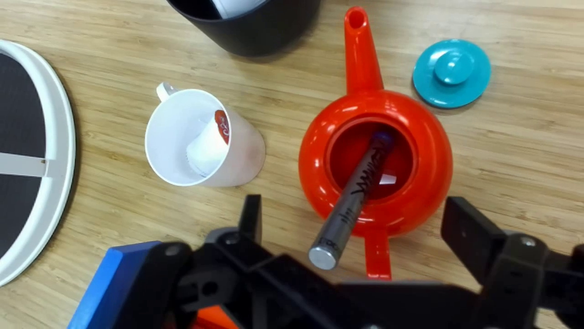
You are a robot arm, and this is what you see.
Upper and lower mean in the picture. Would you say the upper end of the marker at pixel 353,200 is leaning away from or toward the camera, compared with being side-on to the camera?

away

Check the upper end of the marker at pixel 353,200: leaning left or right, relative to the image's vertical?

right

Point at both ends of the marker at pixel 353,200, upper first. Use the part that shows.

387,133 and 318,267

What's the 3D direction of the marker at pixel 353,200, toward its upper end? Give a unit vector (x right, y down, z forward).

[0.43, -0.49, 0.76]

